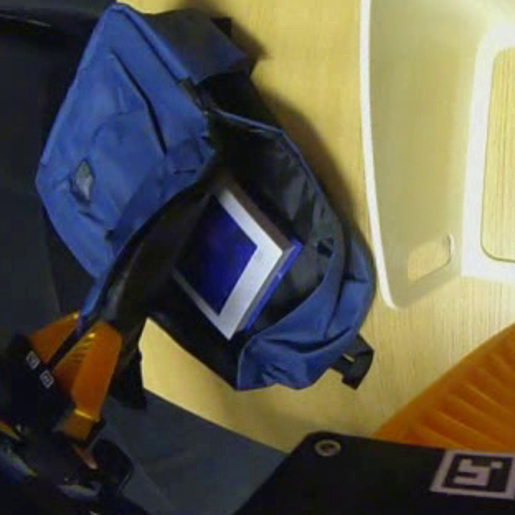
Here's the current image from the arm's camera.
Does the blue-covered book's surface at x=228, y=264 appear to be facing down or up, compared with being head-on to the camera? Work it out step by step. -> Normal (right, down, forward): x=-0.65, y=0.25, z=-0.72
Result: down
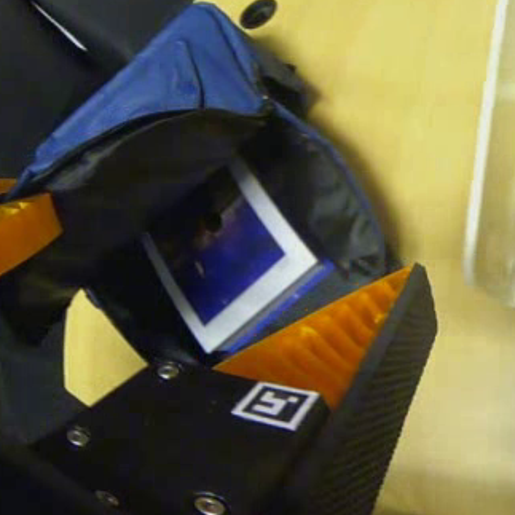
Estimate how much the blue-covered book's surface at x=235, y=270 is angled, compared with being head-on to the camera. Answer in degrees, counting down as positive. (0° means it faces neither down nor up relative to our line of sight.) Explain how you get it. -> Normal (right, down, forward): x=-0.57, y=-0.16, z=-0.80
Result: -10
